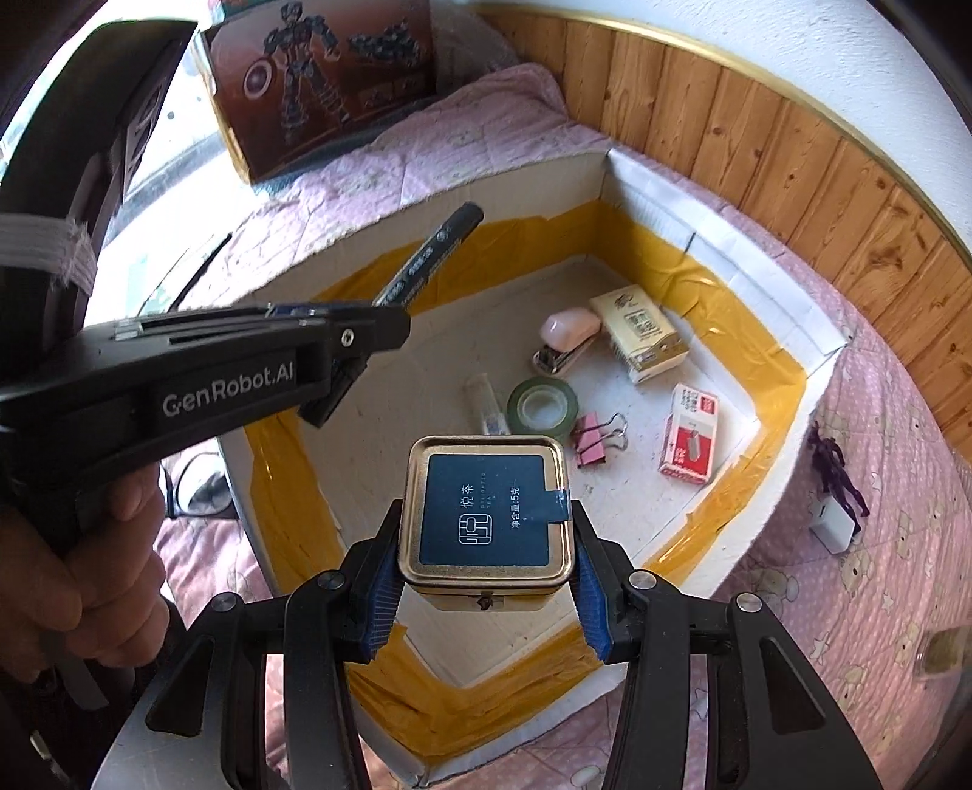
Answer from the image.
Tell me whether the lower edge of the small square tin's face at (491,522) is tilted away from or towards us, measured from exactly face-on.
towards
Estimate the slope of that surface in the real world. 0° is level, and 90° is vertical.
12 deg
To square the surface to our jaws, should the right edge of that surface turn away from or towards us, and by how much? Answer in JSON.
{"turn": "away", "degrees": 2}
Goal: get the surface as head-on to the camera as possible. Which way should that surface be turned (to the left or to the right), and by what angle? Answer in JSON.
{"turn": "right", "degrees": 1}
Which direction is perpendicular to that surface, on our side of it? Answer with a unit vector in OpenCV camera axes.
x=-0.03, y=-0.65, z=-0.76
